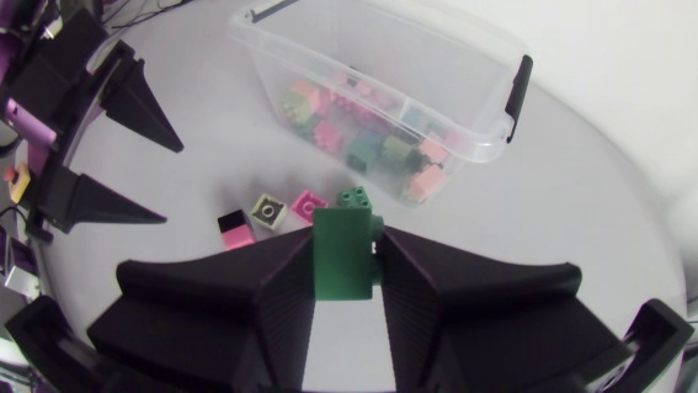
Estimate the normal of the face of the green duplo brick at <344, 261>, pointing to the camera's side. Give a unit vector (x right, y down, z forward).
x=0.00, y=0.03, z=-1.00
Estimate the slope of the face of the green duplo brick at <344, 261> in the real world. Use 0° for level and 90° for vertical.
28°
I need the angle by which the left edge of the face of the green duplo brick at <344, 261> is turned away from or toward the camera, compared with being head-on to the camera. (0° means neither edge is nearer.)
away from the camera by 1°
